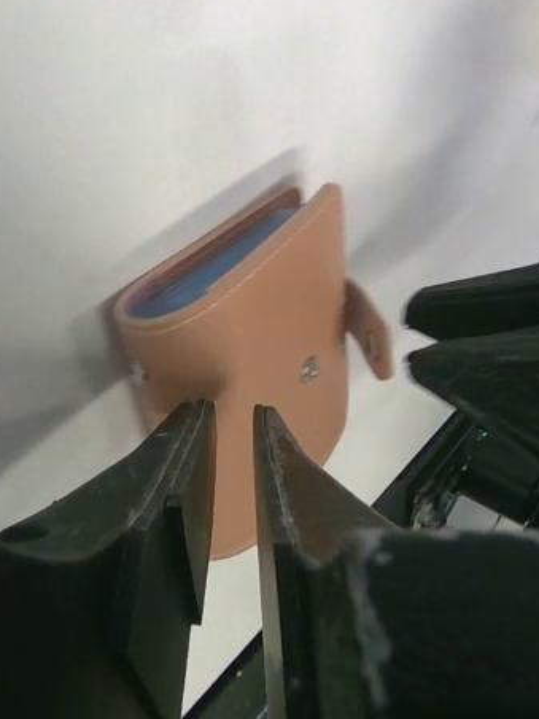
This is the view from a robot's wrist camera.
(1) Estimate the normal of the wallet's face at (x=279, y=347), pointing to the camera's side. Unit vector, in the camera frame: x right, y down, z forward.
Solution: x=0.79, y=0.37, z=-0.49
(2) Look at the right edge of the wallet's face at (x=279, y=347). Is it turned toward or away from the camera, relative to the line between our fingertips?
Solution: Away.
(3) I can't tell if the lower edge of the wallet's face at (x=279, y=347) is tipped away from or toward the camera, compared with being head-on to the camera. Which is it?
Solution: Away.
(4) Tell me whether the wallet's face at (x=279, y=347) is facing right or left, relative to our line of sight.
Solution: Right.
